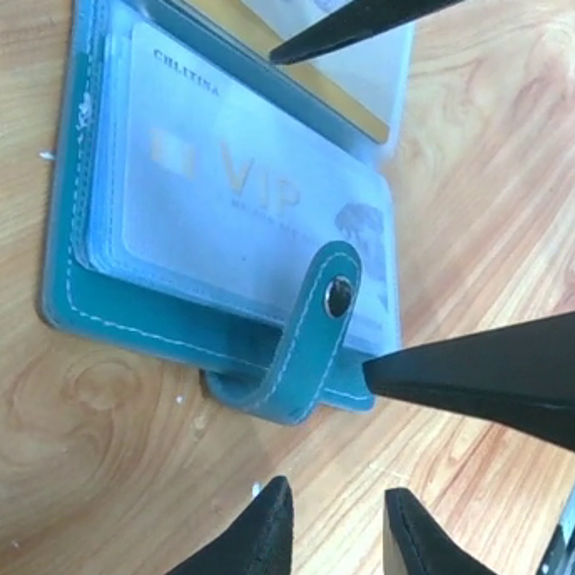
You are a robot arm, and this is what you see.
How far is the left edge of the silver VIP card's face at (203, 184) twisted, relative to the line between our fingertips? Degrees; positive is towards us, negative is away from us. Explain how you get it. Normal (right, down, forward): [0.74, -0.22, -0.64]
Line between the fingertips: [1.00, 0.01, -0.09]
Result: 52
